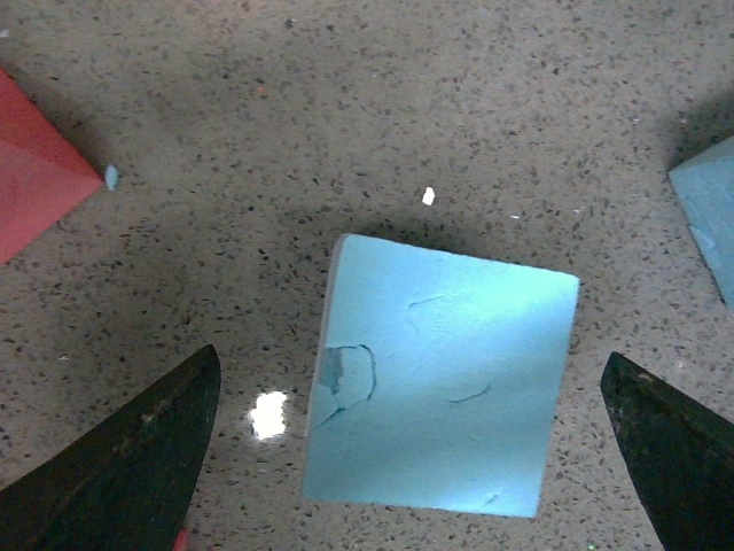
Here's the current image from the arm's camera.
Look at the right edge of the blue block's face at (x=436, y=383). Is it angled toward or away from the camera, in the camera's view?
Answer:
away
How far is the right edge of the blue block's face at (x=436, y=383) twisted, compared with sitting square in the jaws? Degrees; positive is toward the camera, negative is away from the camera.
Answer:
-5
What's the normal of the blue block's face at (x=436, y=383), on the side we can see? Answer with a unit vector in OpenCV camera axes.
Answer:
[0.11, -0.02, -0.99]
